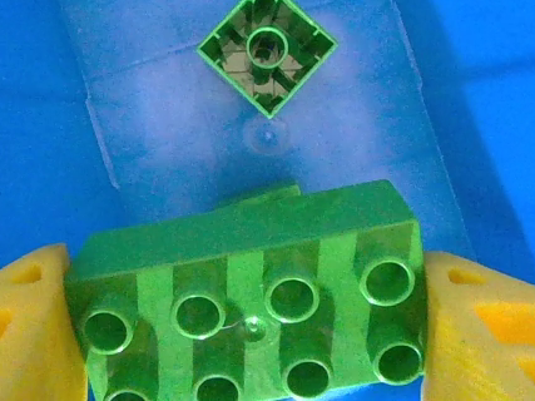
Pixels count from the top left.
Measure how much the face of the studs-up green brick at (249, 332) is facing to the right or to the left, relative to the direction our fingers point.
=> to the right by 3 deg
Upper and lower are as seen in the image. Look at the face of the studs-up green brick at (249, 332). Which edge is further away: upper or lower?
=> the lower edge
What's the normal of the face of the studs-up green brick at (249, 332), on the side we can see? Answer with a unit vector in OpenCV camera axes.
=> [0.09, 0.41, -0.91]
